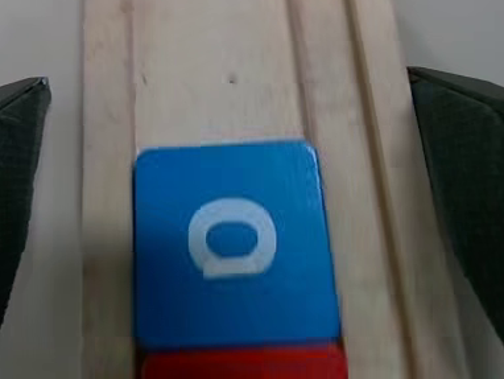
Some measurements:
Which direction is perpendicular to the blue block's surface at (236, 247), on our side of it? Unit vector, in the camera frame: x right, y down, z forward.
(0.07, -0.15, -0.99)

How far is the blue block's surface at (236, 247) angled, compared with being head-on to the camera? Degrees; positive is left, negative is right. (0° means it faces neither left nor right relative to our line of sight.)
-2

